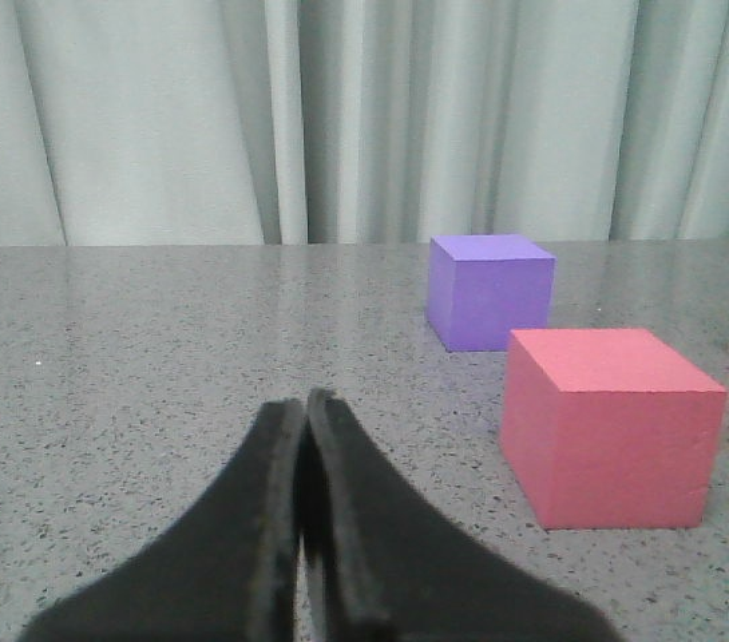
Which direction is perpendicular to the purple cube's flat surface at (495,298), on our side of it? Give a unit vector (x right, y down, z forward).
[0.14, 0.37, -0.92]

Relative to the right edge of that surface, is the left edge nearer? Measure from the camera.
Yep.

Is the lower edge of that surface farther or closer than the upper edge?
Farther.

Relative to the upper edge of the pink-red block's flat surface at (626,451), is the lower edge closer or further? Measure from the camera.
Further.

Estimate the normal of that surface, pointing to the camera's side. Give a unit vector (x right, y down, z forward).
[0.07, 0.35, -0.93]

